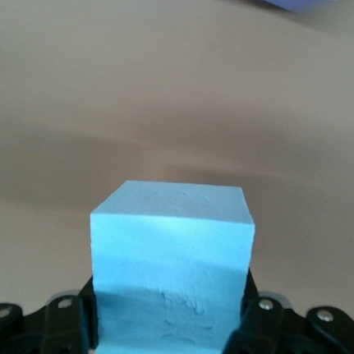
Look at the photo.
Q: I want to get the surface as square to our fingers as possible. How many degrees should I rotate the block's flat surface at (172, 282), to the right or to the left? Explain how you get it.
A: Normal (right, down, forward): [-0.06, 0.23, -0.97]
Fingers: [0.06, -0.17, 0.98]
Result: 0°
